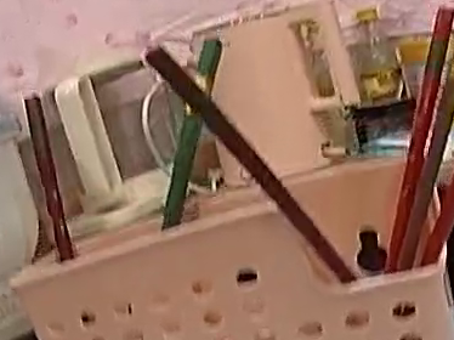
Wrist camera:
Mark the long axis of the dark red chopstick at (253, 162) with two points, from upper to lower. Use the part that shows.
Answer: (150, 49) and (351, 283)
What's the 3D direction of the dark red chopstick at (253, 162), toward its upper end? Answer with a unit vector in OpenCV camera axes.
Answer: [-0.59, -0.72, -0.36]
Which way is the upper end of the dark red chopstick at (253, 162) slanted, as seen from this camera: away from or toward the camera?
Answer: toward
